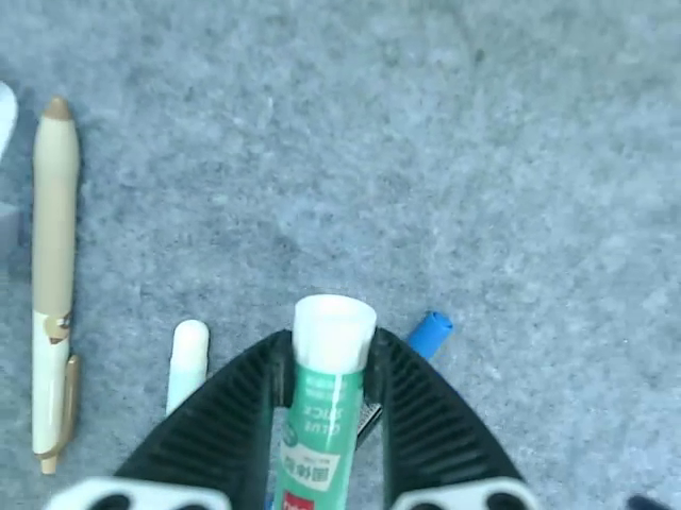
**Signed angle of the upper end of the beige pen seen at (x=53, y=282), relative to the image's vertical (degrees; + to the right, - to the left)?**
0

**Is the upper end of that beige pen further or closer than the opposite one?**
Closer.

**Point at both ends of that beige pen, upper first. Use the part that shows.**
(x=53, y=96) and (x=55, y=472)

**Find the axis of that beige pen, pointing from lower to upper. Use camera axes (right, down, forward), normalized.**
(0.24, -0.88, -0.40)

